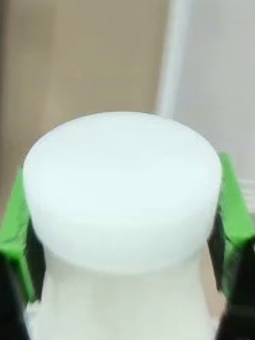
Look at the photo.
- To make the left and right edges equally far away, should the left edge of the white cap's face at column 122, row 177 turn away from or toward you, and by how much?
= turn it 1 degree away from me
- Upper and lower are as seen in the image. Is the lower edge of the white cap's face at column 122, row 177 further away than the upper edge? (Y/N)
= N
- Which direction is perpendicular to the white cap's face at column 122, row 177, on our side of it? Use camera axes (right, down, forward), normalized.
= [0.02, -0.73, -0.69]
